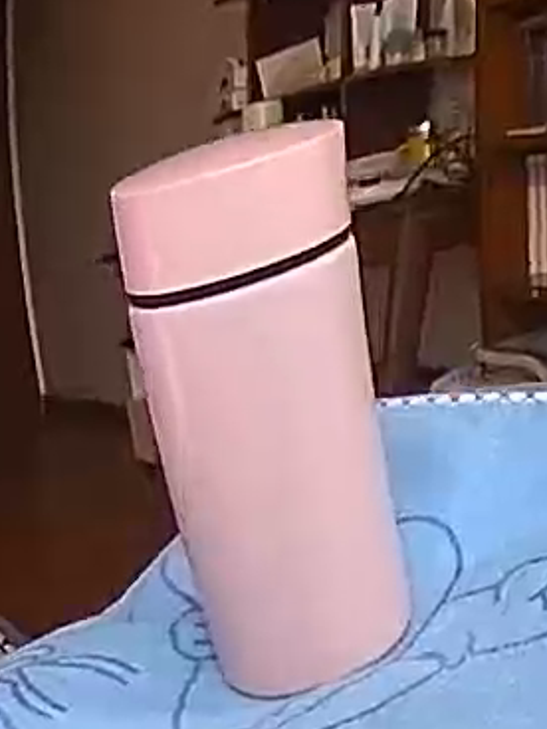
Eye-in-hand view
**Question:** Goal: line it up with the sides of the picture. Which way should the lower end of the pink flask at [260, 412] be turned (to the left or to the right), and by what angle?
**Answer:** turn it left by 12°

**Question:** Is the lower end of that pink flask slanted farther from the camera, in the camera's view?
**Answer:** yes

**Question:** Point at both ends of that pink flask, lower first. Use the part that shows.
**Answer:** [331, 680] and [214, 142]

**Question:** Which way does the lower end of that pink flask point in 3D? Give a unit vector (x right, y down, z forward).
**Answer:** (0.25, 0.91, 0.32)

